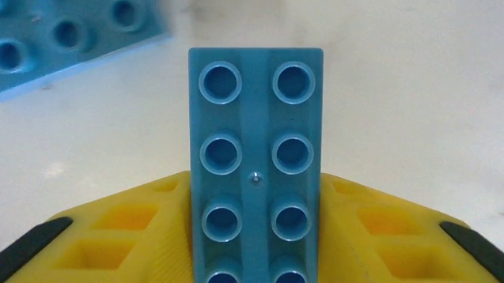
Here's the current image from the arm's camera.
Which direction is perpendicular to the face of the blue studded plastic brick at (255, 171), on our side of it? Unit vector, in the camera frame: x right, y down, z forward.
x=0.03, y=0.26, z=-0.97
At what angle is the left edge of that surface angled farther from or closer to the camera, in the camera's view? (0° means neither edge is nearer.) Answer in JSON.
{"direction": "closer", "degrees": 2}
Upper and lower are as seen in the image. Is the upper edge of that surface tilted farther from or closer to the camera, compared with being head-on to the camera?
Closer
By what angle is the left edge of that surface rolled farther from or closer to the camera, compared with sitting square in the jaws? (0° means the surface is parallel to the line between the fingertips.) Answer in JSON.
{"direction": "closer", "degrees": 3}
